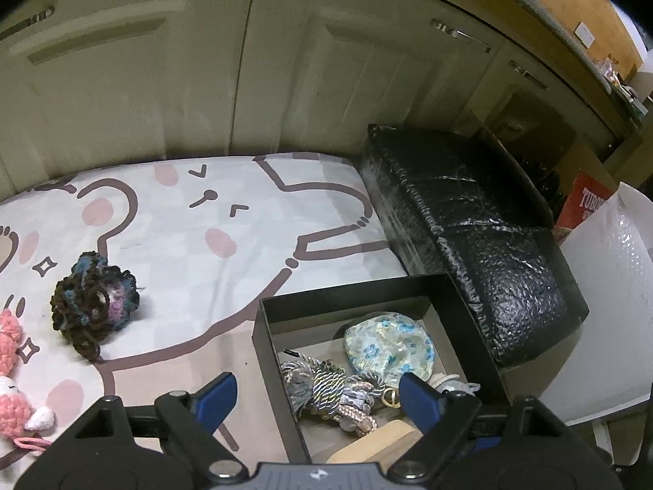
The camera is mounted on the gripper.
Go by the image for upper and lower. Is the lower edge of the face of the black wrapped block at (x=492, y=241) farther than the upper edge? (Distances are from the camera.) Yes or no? no
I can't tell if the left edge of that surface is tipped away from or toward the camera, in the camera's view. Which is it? toward the camera
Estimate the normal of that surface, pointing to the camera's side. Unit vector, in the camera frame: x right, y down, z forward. [0.18, -0.55, -0.81]
